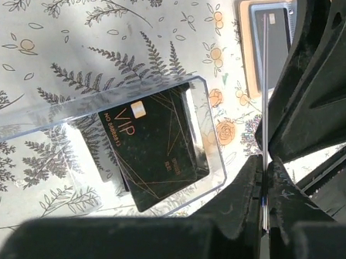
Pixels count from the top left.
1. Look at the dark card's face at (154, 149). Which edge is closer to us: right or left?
The left edge.
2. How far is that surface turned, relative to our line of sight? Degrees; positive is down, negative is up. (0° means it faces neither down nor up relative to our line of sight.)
12
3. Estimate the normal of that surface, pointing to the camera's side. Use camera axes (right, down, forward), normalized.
(0.48, 0.14, -0.87)
